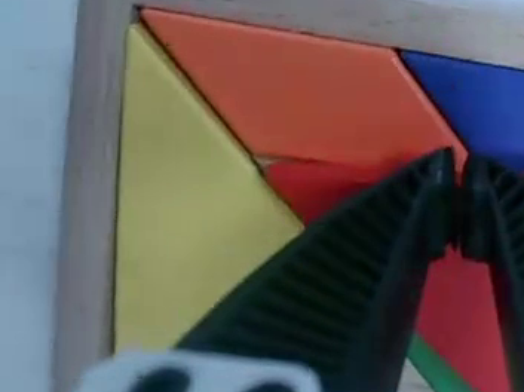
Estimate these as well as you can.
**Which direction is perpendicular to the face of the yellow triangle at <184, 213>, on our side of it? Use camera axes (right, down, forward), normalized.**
(-0.33, 0.37, -0.87)

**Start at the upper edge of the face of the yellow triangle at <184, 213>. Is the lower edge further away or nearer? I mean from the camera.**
Further away.

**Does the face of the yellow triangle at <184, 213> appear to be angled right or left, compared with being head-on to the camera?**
Left.

